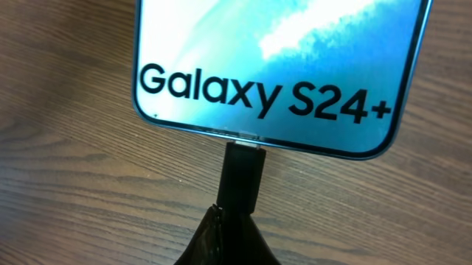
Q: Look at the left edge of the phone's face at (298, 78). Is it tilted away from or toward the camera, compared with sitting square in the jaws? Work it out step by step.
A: Normal (right, down, forward): [-0.19, 0.17, -0.97]
Line between the fingertips: [1.00, 0.01, 0.00]
Result: away from the camera
